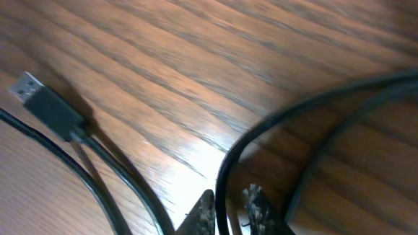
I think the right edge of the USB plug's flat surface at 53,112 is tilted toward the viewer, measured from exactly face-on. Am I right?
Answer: Yes.
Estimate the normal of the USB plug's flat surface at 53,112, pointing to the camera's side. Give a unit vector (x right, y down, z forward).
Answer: [-0.07, -0.14, -0.99]
